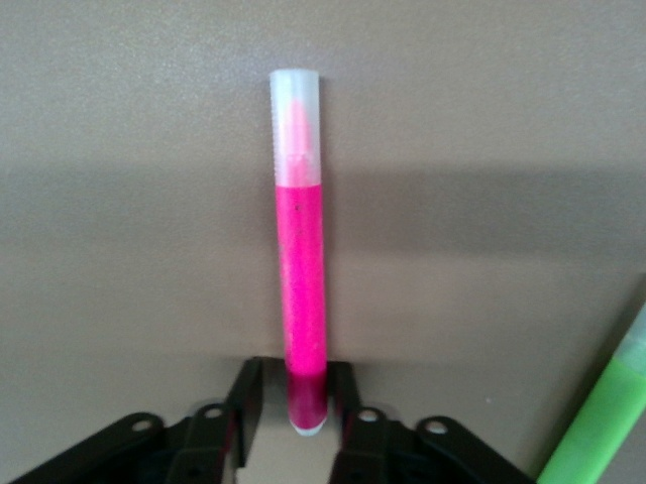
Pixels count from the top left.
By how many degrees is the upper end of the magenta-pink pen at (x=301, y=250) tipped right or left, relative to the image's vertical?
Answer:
left by 3°
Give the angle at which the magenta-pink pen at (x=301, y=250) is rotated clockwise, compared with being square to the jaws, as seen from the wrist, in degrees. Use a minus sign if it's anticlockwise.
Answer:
-1
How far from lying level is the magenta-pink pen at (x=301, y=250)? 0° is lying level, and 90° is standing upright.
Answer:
3°
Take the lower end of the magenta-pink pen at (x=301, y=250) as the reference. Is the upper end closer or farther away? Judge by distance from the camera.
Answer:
closer
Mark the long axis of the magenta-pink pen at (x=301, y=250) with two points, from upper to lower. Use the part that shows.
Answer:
(x=293, y=69) and (x=309, y=435)
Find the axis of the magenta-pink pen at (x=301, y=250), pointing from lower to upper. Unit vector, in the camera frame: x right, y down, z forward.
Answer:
x=-0.03, y=-0.98, z=-0.21
